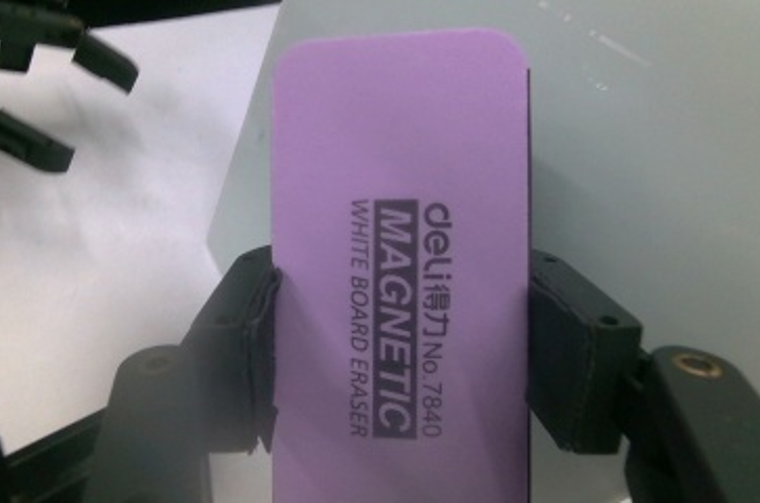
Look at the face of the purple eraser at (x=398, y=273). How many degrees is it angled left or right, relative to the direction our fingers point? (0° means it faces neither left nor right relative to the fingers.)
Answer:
left by 9 deg
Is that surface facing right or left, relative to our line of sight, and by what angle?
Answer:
left by 3 deg
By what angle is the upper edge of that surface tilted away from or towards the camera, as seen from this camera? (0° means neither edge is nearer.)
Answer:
towards the camera by 3 deg
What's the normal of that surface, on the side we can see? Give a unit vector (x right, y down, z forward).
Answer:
[-0.09, 0.00, -1.00]
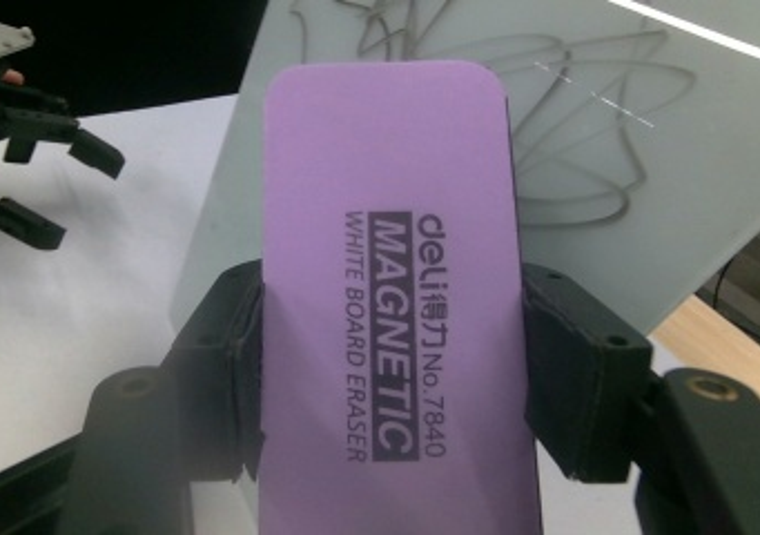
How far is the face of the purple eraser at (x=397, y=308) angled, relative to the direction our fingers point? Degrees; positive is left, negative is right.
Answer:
5
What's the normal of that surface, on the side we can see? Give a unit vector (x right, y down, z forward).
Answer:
[0.00, -0.09, -1.00]
